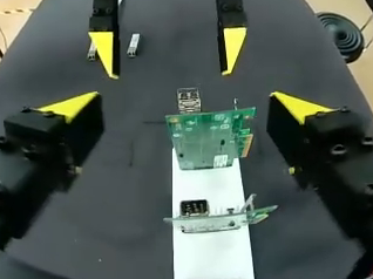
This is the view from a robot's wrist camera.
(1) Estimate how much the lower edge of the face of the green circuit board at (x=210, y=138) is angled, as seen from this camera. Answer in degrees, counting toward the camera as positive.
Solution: -64
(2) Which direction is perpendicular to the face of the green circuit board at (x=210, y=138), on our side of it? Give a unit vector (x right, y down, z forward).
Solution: [0.04, 0.89, -0.45]
